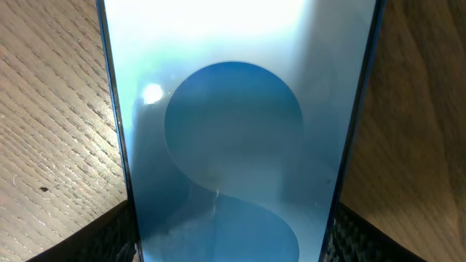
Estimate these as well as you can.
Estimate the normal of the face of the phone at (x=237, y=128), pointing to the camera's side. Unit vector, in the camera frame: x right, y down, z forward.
(-0.04, 0.32, -0.95)
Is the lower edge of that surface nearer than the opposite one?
no
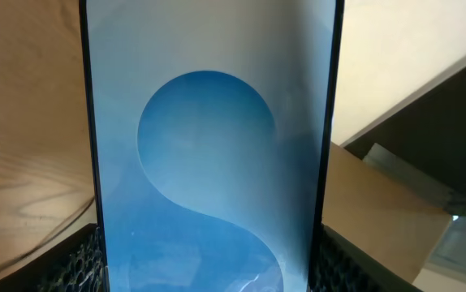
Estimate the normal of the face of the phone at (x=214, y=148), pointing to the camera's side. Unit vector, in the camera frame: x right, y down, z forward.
(0.09, 0.17, -0.98)
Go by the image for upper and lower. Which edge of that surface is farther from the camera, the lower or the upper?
lower
